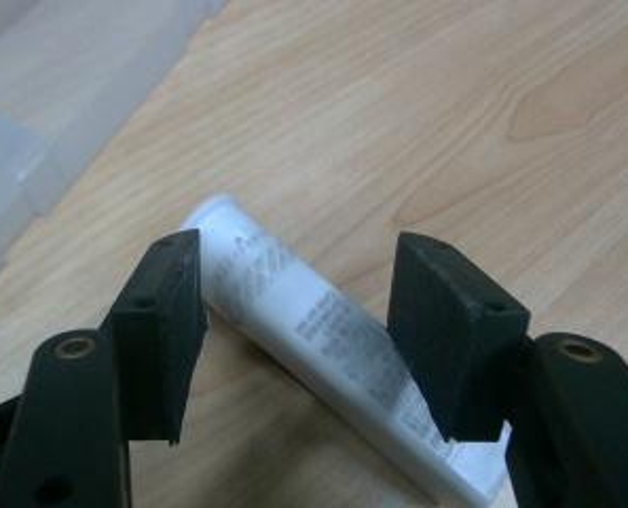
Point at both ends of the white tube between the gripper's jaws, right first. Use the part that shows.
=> (486, 506) and (194, 214)
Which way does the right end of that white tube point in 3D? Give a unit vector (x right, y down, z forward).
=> [0.72, 0.67, -0.18]
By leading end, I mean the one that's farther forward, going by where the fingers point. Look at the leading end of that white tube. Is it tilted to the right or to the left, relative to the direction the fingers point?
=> Left
